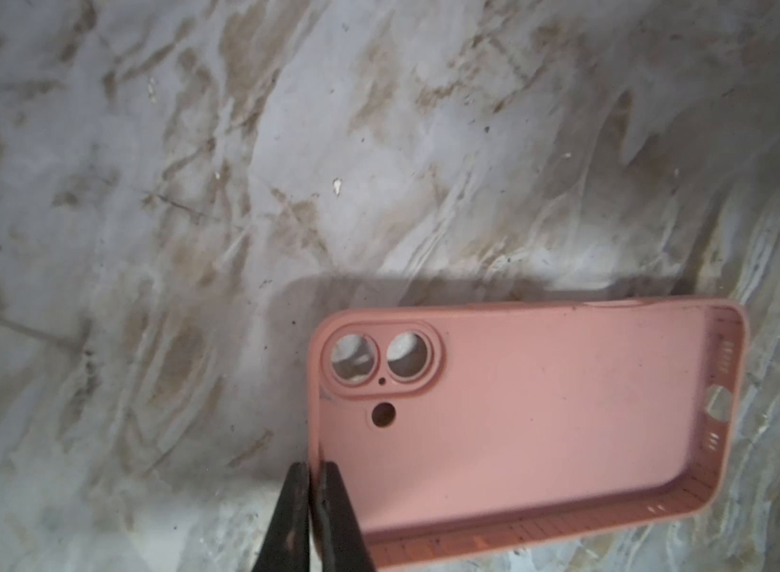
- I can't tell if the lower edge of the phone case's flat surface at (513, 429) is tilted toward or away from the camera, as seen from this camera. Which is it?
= away from the camera
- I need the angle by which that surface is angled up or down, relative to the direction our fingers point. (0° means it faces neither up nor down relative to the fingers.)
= up by 18 degrees
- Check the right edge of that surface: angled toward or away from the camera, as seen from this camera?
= away from the camera
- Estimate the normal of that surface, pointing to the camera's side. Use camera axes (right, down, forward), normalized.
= x=0.33, y=0.11, z=-0.94
